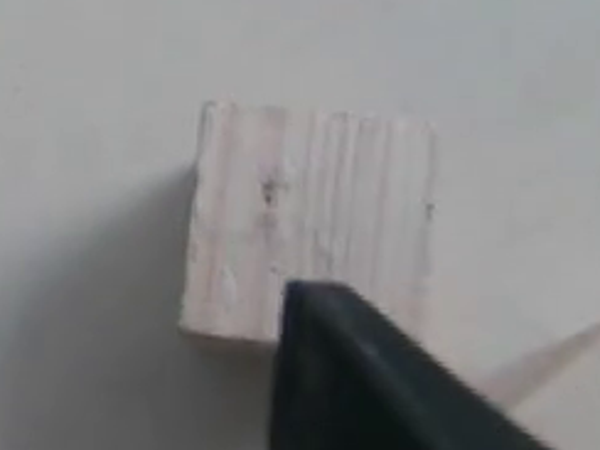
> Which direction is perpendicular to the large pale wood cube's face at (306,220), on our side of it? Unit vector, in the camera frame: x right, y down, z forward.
(0.01, -0.18, -0.98)
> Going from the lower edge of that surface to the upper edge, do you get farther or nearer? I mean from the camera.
Farther
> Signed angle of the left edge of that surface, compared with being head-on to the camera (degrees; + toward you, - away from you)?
1
